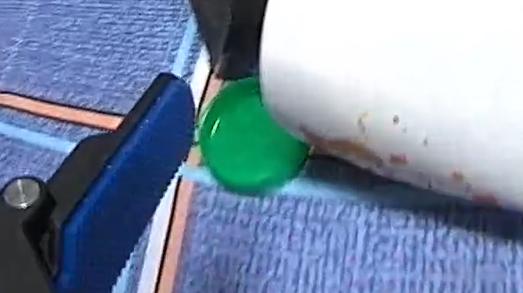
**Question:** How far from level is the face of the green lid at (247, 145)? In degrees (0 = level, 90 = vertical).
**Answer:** 5 deg

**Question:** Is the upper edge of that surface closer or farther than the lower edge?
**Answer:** farther

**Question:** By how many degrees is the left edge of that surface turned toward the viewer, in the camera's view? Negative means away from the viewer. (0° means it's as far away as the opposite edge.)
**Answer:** -25

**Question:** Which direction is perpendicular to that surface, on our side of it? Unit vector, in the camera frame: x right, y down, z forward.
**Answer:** [-0.39, -0.27, -0.88]

